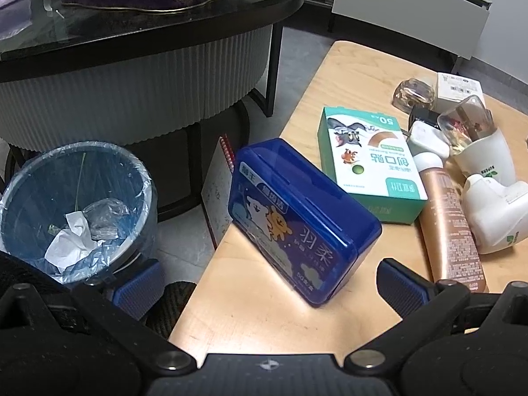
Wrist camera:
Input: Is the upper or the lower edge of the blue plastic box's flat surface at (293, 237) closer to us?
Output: the upper edge
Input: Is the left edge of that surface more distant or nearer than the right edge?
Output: more distant
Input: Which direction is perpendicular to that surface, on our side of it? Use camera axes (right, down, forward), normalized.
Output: (-0.73, 0.38, -0.56)
